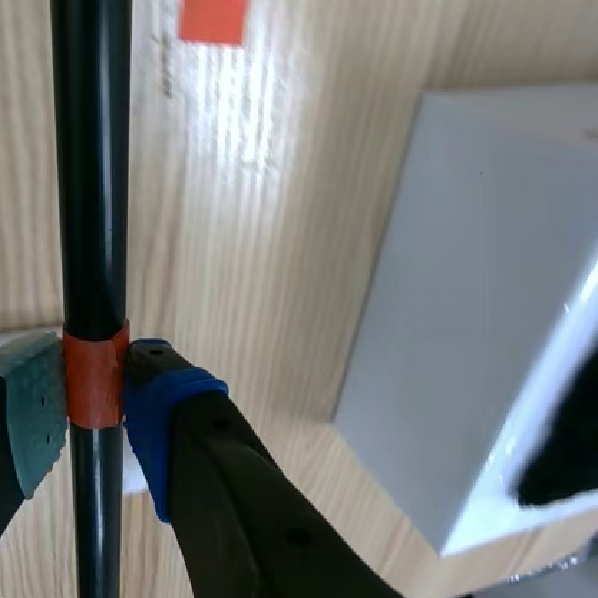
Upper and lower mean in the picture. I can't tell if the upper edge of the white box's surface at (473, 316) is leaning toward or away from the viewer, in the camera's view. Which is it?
Toward the viewer.
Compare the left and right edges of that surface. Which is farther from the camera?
The left edge.
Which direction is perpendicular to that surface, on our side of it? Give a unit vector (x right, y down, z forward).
[-0.88, 0.12, -0.47]
